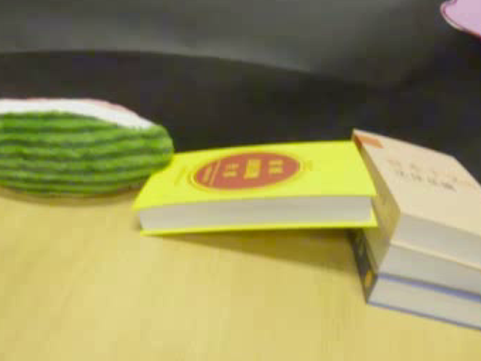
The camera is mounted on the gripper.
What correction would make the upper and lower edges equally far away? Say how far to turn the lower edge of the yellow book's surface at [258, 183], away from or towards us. Turn it 64° away from us.
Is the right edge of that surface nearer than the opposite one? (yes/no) Yes.
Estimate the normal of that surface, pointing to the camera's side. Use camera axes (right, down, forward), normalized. x=-0.17, y=-0.89, z=-0.42
